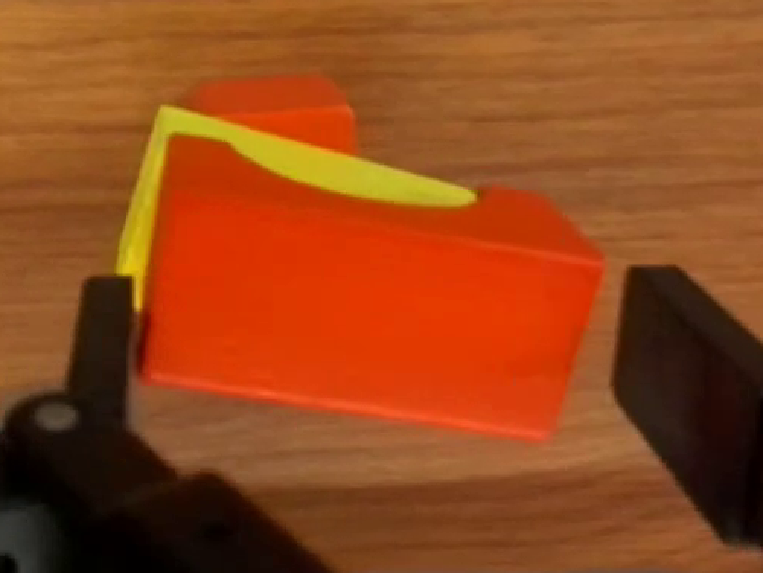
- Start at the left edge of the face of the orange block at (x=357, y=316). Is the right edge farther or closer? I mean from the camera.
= Farther
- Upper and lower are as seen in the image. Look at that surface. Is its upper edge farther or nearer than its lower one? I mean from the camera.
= Nearer
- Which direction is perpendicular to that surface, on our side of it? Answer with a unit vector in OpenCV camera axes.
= x=0.17, y=0.30, z=-0.94
